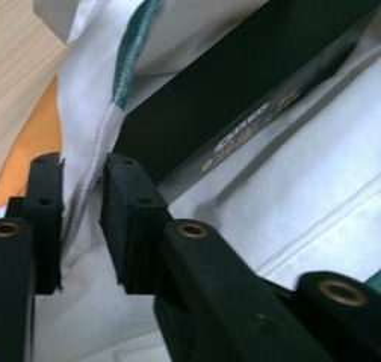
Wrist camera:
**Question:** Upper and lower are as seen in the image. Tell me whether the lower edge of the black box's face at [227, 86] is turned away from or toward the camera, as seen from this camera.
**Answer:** Toward.

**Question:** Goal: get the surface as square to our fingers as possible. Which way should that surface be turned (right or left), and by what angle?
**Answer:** Turn it 18° right.

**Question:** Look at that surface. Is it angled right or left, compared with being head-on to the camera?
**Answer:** Right.

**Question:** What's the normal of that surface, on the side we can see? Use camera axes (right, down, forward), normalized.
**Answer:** x=0.11, y=-0.36, z=-0.93

